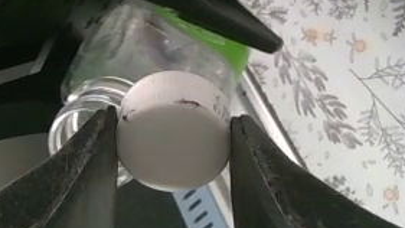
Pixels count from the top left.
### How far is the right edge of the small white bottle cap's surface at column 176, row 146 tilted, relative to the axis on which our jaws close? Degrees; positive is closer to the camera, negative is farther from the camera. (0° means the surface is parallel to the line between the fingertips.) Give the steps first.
Normal (right, down, forward): (0.04, 0.52, -0.86)
Line between the fingertips: (1.00, 0.00, 0.03)
Result: -1

